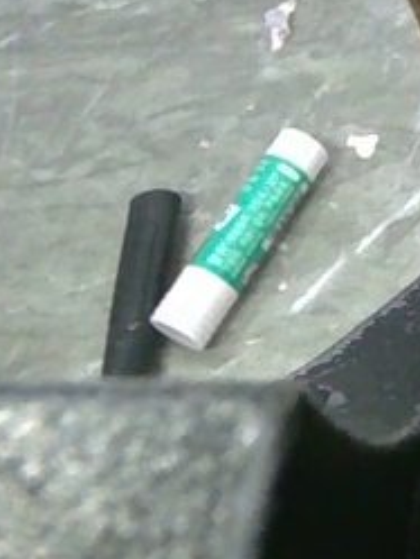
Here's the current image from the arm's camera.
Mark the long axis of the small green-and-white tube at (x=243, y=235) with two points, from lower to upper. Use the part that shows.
(x=172, y=341) and (x=310, y=137)
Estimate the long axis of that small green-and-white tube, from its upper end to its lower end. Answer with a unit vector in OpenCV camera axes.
x=-0.52, y=0.83, z=-0.21
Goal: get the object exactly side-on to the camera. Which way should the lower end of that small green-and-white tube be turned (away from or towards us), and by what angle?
turn it 15 degrees away from us
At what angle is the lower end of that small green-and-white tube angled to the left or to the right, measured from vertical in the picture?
34 degrees to the left
